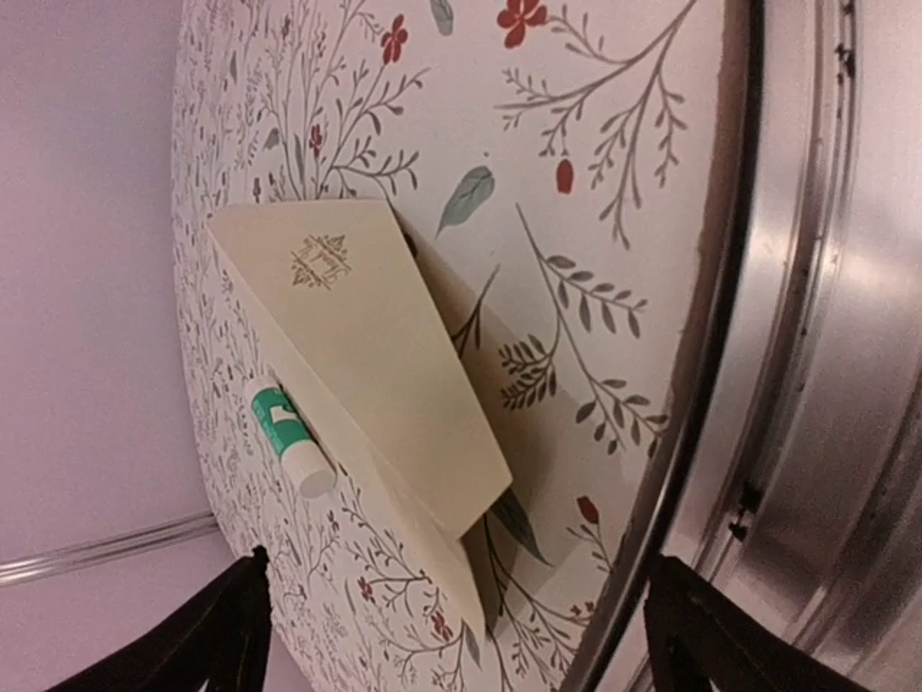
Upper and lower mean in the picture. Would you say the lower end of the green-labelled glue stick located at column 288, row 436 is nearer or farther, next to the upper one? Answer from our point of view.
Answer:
nearer
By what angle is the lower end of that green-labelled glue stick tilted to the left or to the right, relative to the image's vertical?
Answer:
30 degrees right
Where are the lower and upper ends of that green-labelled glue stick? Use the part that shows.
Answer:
column 323, row 494 and column 255, row 377
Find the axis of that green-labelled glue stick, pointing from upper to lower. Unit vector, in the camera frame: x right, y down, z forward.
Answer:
x=0.60, y=0.55, z=-0.57
